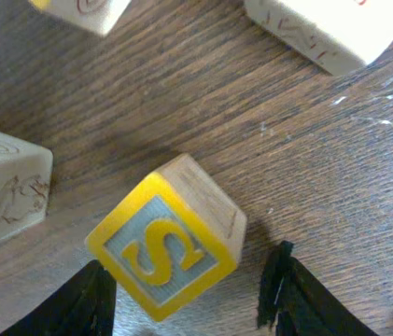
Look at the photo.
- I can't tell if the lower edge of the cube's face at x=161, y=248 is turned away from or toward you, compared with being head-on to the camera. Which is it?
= Away.
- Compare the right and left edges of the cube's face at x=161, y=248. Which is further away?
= Left.
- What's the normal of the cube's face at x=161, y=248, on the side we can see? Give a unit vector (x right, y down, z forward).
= (-0.17, 0.19, -0.97)
